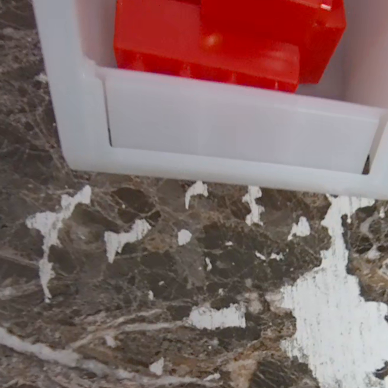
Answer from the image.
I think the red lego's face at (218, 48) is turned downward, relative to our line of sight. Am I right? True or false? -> False
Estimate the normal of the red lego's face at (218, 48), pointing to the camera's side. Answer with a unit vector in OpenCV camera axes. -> (0.03, -0.30, -0.95)
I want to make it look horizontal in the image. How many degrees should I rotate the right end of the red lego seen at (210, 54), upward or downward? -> Turn it upward by 8°
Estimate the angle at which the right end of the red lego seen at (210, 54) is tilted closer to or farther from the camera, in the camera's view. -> Farther from the camera by 2°
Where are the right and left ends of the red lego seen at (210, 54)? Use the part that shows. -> (300, 67) and (113, 41)
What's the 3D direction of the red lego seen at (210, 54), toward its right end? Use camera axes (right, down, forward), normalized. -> (1.00, 0.04, 0.01)
